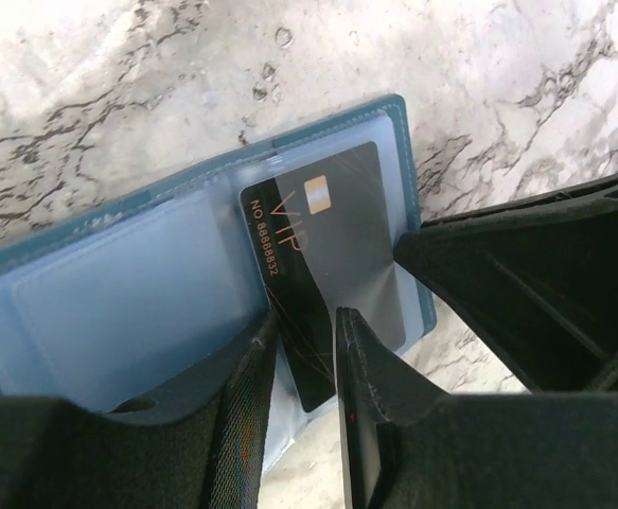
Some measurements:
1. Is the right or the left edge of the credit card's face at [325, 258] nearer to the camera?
the left edge
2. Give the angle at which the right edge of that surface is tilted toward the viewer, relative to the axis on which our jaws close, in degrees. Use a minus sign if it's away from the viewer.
-37
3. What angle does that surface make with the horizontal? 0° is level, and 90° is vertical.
0°
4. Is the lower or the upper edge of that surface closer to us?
the upper edge
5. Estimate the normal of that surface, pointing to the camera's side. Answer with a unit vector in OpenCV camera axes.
[0.58, 0.19, -0.80]
